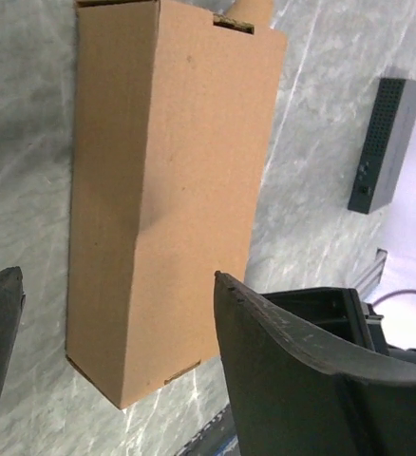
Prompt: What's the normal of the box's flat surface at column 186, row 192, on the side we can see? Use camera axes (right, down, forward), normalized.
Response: [0.77, 0.30, -0.56]

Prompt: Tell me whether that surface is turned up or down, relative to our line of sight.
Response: Down

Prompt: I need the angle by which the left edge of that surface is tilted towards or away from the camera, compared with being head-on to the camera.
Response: Towards the camera by 50 deg

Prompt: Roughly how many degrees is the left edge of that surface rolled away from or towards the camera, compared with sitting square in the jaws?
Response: Towards the camera by 41 deg

